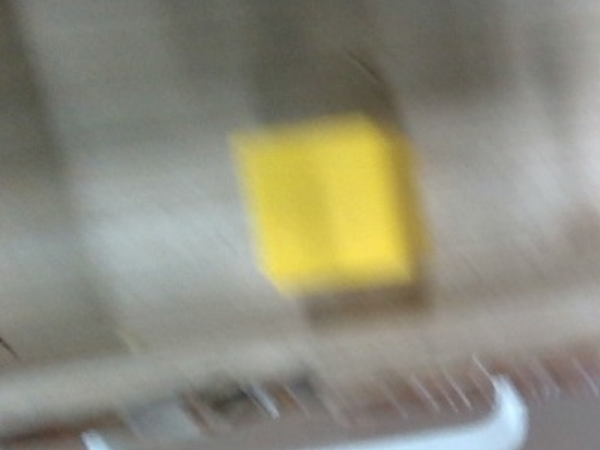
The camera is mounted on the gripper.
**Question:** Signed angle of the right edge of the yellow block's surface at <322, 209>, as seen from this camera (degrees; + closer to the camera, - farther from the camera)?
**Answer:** 19

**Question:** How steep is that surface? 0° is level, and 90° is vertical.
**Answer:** 1 degree

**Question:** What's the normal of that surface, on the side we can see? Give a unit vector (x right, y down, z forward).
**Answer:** (-0.35, 0.01, -0.94)

